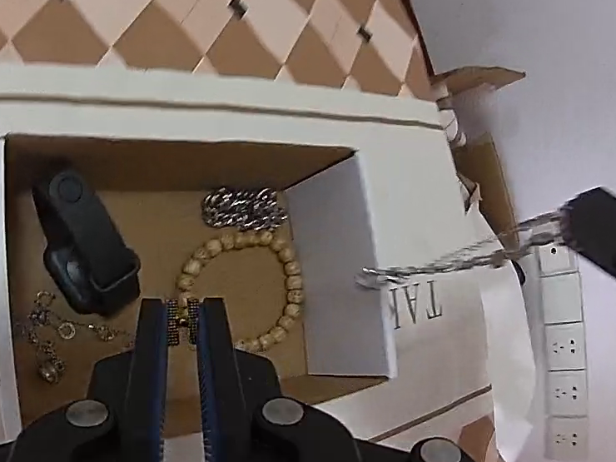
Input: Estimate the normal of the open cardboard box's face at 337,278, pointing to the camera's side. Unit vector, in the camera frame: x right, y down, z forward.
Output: [-0.80, 0.05, -0.60]
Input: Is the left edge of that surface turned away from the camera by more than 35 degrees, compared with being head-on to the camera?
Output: yes
